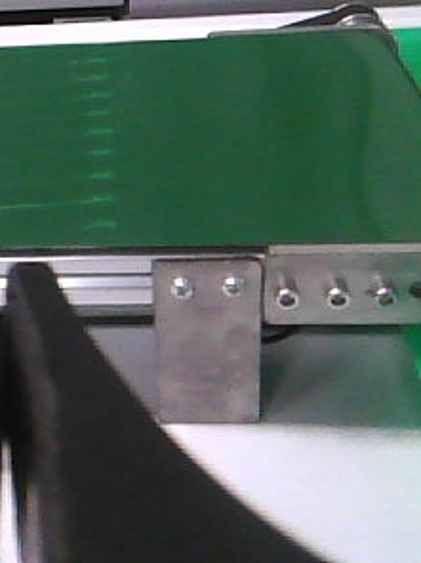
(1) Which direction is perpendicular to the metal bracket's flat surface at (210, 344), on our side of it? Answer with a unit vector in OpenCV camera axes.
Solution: (0.06, 0.61, -0.79)
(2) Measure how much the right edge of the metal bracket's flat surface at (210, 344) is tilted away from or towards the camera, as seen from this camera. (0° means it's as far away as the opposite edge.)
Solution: away by 4 degrees
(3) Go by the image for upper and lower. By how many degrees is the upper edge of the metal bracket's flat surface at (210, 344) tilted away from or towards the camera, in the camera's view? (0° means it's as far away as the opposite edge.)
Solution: towards by 42 degrees
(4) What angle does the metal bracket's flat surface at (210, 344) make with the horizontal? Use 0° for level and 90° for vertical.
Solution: 86 degrees
